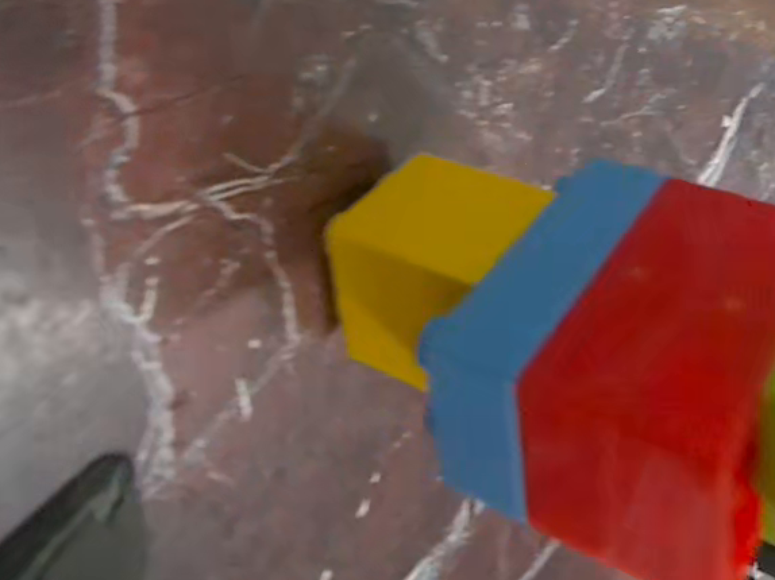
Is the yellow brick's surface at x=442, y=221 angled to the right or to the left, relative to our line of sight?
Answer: Left
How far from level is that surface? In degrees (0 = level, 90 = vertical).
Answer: 87 degrees
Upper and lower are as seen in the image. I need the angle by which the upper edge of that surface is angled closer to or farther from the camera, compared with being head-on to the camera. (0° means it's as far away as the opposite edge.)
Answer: 53 degrees farther
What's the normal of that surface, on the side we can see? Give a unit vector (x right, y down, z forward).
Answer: (-0.13, -0.76, -0.64)
